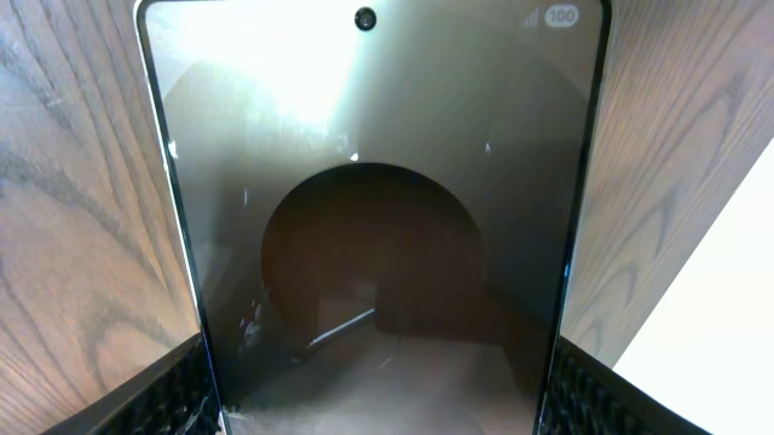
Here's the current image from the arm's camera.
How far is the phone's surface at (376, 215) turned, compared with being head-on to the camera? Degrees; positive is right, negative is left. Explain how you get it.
Normal (right, down, forward): (-0.03, 0.32, -0.95)
Result: -3
